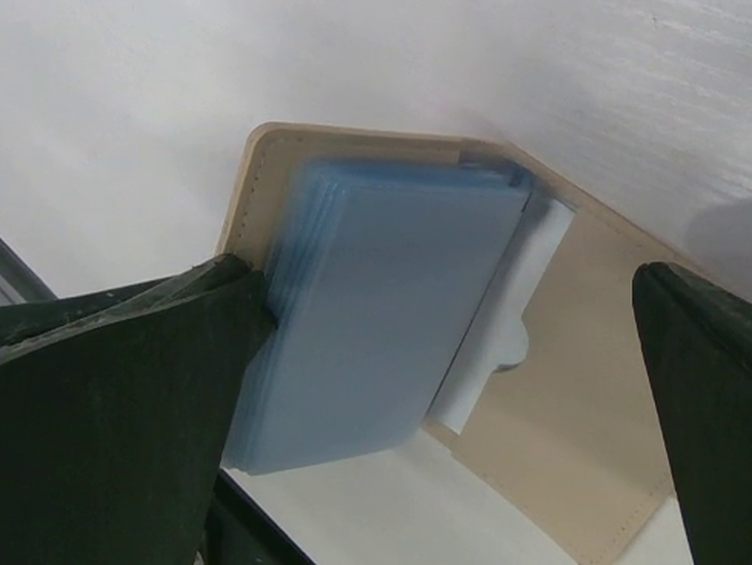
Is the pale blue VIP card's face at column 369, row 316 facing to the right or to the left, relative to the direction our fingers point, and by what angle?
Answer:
Right by 34 degrees
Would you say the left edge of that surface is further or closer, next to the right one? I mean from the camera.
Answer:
Closer
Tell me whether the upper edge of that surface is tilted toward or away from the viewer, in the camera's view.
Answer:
Toward
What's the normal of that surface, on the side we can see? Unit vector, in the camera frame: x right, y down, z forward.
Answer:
(0.47, 0.60, -0.65)
